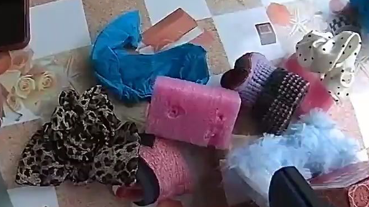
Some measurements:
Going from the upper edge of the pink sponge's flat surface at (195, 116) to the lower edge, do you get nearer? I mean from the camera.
nope

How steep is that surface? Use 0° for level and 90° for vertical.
40°

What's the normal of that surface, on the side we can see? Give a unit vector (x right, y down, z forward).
x=-0.05, y=0.41, z=-0.91

